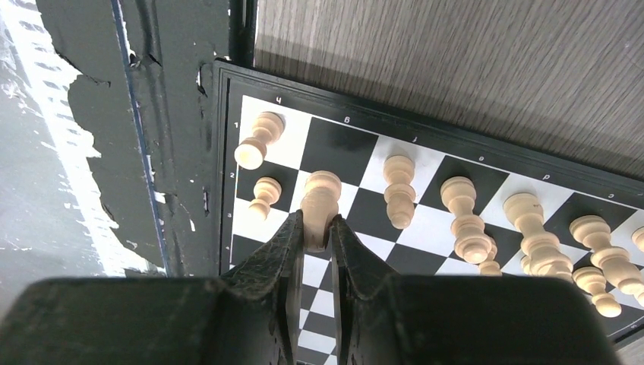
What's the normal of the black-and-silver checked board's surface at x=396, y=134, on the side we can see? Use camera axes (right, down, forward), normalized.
x=-0.15, y=0.61, z=-0.78
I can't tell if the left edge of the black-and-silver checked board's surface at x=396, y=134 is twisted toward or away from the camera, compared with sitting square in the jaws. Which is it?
away
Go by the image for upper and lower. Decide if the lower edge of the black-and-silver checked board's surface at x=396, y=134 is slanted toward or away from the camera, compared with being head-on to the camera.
away
